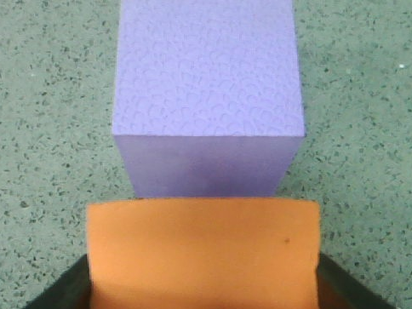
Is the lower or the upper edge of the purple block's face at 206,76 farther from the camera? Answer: the upper edge
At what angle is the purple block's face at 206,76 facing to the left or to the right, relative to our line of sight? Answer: 1 deg to the right
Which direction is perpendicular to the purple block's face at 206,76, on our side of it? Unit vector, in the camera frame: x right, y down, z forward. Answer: [0.01, -0.44, -0.90]
